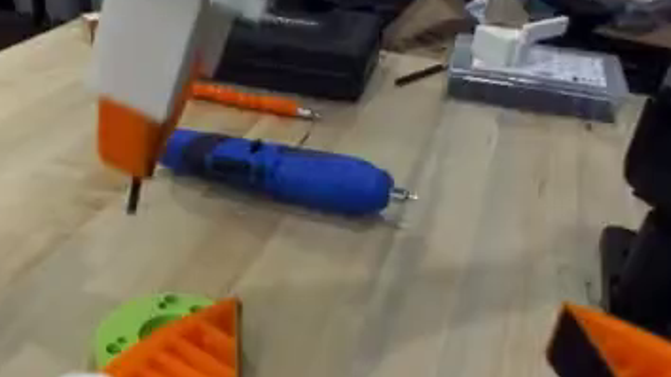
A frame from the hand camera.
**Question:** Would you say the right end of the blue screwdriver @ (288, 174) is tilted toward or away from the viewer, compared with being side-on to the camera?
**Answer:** Toward.

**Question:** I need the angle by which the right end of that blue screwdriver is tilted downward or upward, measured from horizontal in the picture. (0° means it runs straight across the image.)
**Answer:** Down by 12°.

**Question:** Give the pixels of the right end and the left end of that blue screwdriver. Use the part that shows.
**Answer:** (414, 202) and (164, 147)

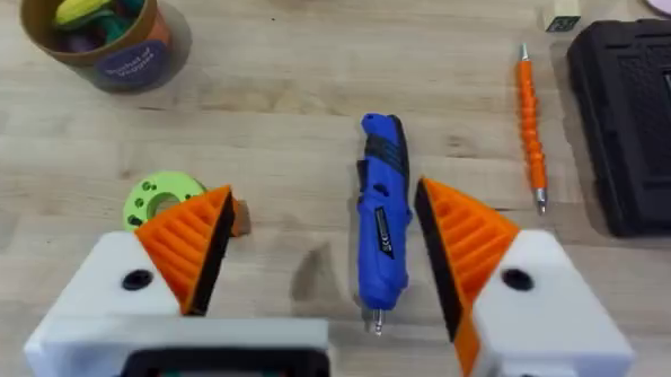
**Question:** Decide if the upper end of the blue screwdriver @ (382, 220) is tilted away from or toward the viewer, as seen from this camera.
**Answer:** Away.

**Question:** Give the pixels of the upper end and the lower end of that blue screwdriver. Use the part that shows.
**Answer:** (384, 113) and (380, 334)

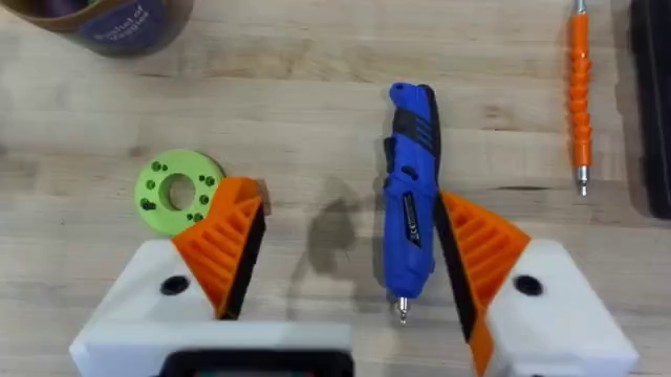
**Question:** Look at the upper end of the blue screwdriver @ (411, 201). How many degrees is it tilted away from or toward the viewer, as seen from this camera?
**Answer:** Away by 7°.

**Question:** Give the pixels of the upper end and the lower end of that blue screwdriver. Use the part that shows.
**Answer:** (419, 83) and (403, 323)

